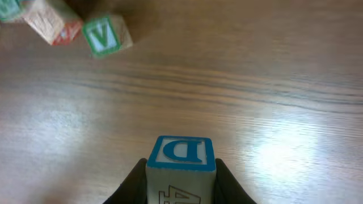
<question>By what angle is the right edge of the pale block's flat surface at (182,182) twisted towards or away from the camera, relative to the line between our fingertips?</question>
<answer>towards the camera by 3 deg</answer>
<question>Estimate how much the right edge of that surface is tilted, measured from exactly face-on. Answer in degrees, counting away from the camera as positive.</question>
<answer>-3</answer>
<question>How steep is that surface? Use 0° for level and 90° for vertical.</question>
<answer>9 deg</answer>
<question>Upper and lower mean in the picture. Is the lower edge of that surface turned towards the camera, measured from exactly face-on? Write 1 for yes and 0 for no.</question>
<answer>0</answer>
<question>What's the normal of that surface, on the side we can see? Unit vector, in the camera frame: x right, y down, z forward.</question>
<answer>x=-0.05, y=0.26, z=-0.96</answer>
